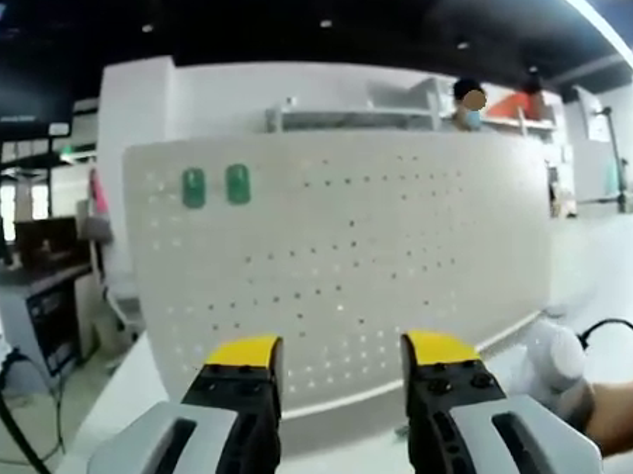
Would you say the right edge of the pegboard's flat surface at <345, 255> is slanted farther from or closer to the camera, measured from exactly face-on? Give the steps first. Normal (right, down, forward): x=0.26, y=0.08, z=-0.96
Result: farther
